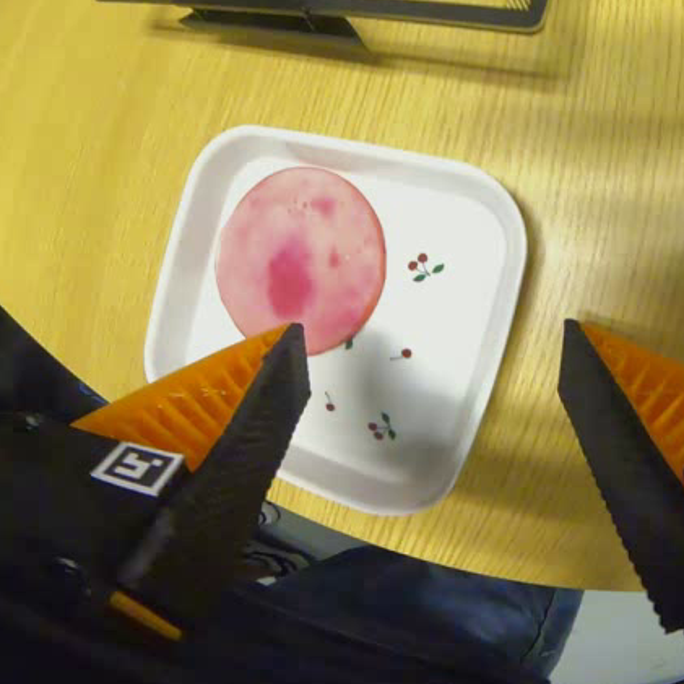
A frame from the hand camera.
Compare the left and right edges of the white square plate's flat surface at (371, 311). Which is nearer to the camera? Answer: Right.
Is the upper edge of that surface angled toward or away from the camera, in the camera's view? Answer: Toward.
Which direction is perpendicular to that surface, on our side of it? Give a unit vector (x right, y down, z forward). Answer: (-0.46, 0.19, -0.87)
